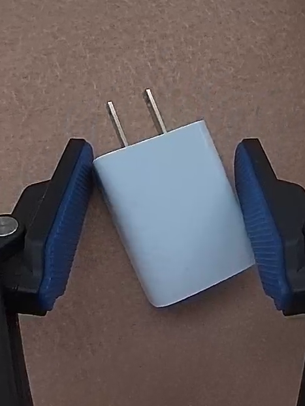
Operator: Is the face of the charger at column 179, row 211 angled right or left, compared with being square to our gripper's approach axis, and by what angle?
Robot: Right by 5 deg
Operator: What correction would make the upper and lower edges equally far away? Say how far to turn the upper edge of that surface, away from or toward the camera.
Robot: 0 deg
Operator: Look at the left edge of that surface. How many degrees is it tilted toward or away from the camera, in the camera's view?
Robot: Toward the camera by 7 deg
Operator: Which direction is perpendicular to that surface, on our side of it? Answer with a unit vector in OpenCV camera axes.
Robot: (0.05, -0.02, -1.00)
